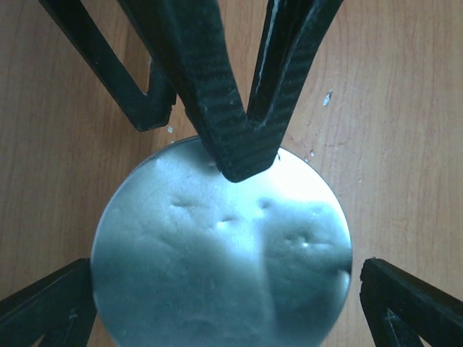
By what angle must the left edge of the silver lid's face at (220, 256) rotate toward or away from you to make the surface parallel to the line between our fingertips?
turn it 4° away from me
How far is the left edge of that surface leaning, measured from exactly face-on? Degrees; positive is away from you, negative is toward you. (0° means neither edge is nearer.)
-2
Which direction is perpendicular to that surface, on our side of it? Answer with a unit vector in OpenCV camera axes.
x=0.07, y=-0.04, z=-1.00
